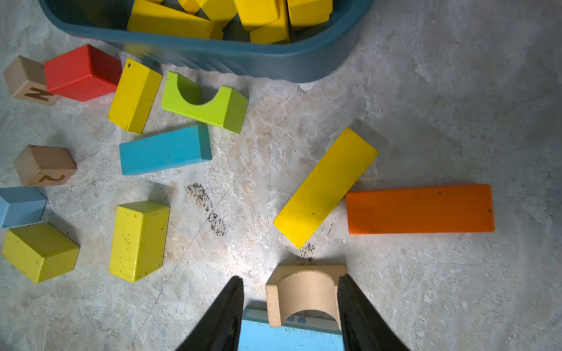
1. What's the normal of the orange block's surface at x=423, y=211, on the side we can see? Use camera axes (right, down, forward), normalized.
x=-0.23, y=0.02, z=-0.97
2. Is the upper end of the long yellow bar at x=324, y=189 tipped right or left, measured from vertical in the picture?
Right.
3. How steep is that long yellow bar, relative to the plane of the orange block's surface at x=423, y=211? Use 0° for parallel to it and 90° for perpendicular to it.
0°.
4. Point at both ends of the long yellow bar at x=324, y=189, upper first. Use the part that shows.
x=363, y=139 and x=286, y=237
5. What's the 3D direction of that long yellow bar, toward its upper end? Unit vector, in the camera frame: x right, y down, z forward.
x=0.61, y=-0.77, z=-0.16
